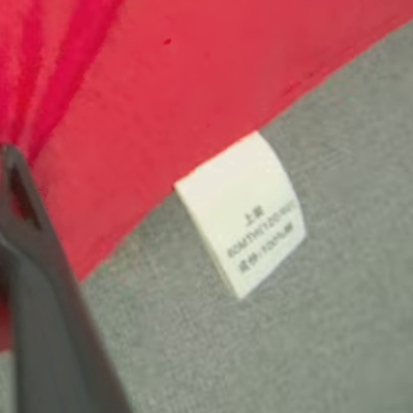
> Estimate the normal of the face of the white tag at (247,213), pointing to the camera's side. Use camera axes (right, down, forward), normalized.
[0.57, 0.07, -0.82]
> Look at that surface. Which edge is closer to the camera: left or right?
left
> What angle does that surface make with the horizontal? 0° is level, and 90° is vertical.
1°
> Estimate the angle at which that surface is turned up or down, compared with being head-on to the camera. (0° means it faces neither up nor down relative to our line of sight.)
6° down
